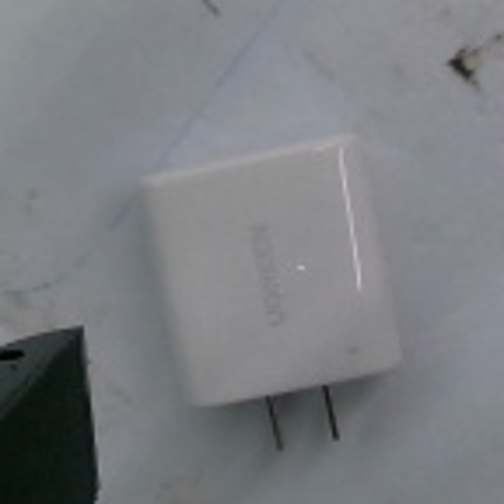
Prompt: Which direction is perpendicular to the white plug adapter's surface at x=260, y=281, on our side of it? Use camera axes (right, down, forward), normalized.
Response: (-0.09, 0.00, -1.00)

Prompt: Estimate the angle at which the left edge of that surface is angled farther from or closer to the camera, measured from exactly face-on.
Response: farther by 4°

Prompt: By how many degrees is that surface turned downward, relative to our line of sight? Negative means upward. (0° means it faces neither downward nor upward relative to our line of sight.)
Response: 2

